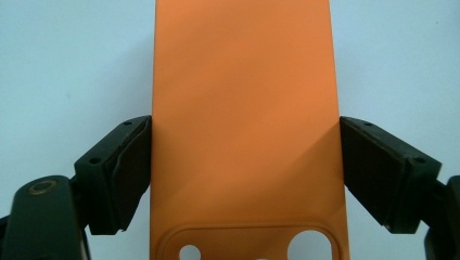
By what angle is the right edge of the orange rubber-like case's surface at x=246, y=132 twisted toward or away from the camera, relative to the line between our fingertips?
0°
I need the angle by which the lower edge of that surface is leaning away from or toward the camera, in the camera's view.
toward by 7°
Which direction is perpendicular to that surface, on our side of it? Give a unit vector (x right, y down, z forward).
[0.01, -0.13, -0.99]
